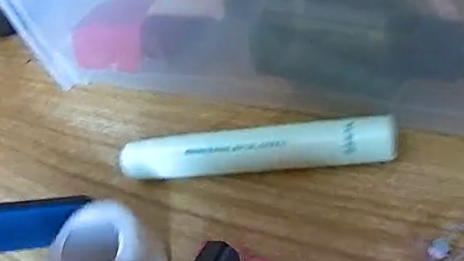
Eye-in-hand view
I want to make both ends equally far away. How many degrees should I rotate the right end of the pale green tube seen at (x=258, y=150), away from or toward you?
Turn it away from me by 23 degrees
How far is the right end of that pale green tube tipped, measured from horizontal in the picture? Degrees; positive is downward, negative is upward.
-6
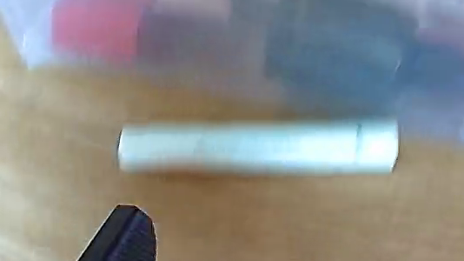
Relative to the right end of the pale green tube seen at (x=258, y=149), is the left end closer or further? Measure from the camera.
Further
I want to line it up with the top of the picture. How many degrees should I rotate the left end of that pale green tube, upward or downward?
0 degrees
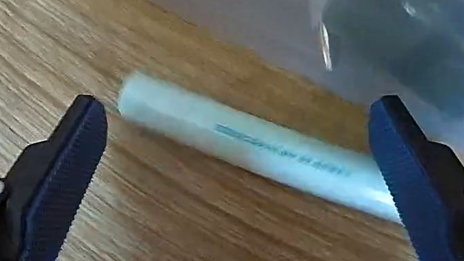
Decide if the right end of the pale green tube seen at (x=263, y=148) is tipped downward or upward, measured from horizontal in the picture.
Down
